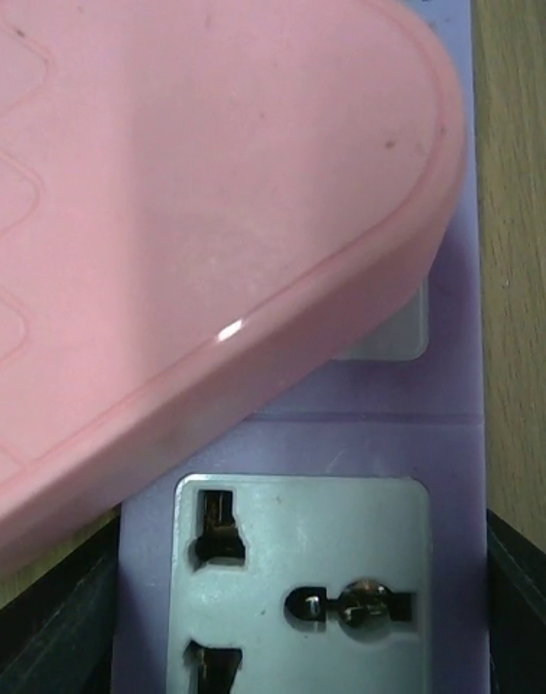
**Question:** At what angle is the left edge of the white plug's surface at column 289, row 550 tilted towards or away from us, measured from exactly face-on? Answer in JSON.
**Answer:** {"direction": "away", "degrees": 1}

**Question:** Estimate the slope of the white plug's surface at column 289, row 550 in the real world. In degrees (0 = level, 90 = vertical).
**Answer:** 17 degrees

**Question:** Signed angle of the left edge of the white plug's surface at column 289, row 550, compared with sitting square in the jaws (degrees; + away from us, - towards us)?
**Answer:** 0

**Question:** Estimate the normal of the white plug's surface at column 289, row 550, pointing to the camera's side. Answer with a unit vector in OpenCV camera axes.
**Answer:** [-0.05, -0.14, -0.99]

